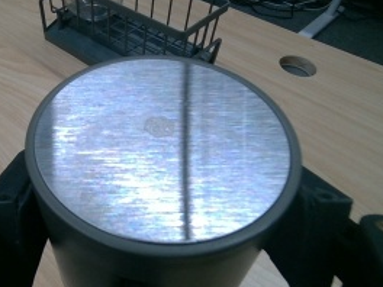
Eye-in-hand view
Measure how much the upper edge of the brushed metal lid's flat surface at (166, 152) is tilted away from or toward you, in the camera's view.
40 degrees away from me
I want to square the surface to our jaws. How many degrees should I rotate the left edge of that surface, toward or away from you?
0 degrees
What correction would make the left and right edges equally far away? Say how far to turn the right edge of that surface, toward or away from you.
Turn it 10 degrees toward me
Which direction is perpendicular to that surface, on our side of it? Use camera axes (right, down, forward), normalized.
[0.19, -0.66, -0.73]
